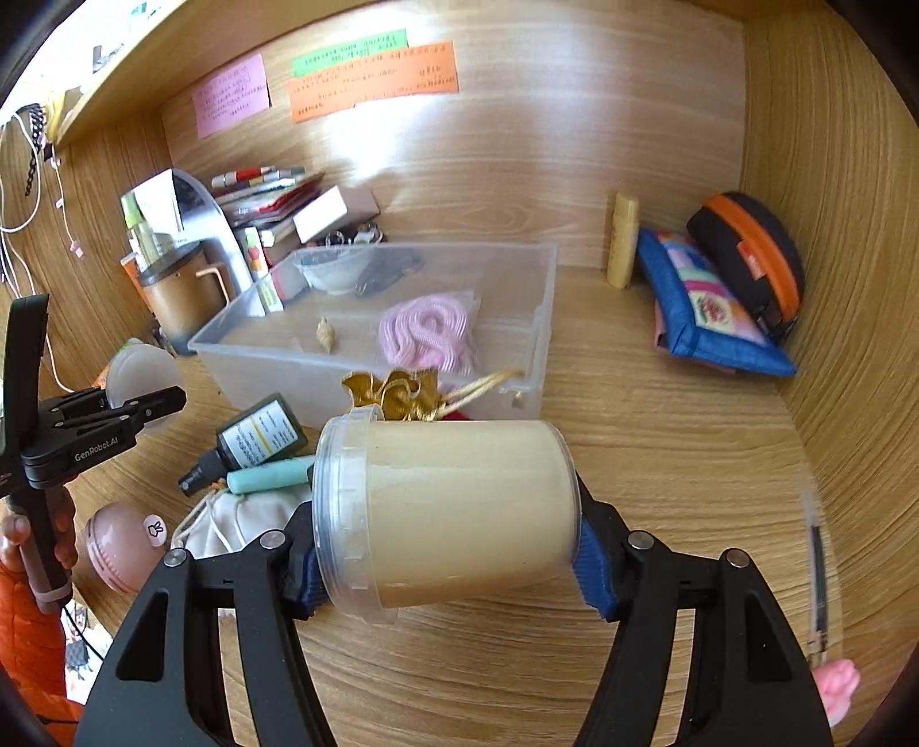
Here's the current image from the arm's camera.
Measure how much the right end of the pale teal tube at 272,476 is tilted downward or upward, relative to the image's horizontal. Upward by 13°
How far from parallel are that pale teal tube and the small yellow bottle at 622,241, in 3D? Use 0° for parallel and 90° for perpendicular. 60°
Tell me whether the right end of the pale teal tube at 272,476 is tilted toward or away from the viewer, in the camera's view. Away from the viewer
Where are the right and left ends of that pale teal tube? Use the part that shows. 317,466 and 227,486
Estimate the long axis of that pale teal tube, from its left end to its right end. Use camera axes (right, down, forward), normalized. (0.69, -0.08, 0.72)
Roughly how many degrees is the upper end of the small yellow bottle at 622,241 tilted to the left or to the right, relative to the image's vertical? To the right by 7°
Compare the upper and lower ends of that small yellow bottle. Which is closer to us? The upper end
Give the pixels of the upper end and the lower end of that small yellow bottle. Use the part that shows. 627,193 and 616,289
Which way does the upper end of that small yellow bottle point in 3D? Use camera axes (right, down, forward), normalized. (-0.10, -0.73, -0.68)
